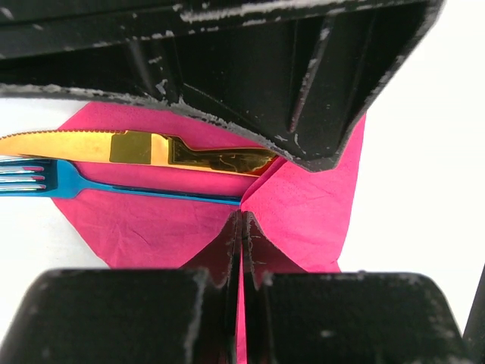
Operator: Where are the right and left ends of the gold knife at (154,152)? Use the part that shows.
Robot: (274,164) and (0,137)
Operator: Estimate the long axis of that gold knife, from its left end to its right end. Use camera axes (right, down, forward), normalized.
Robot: [1.00, 0.10, 0.01]
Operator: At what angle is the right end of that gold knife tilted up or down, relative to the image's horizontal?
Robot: 6° down
